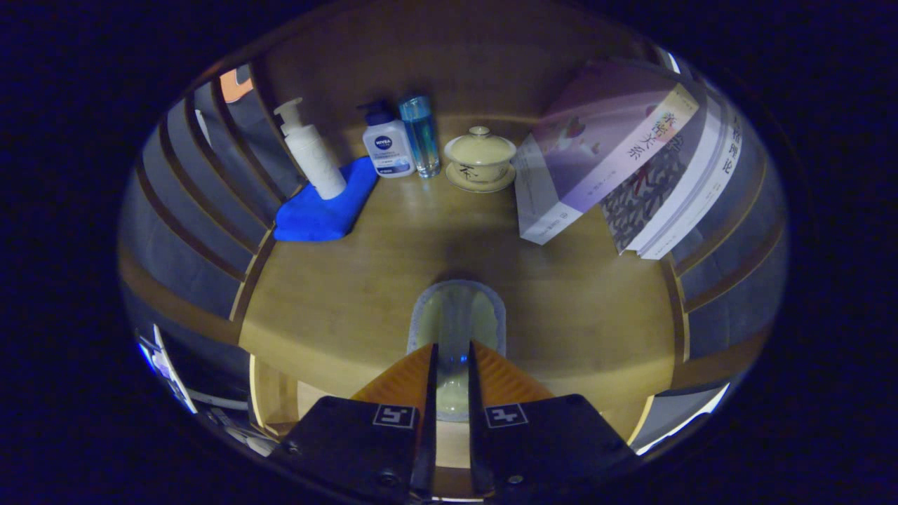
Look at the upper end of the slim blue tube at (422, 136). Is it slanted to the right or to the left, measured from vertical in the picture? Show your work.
Ends: upper (413, 96); lower (430, 177)
Result: To the left.
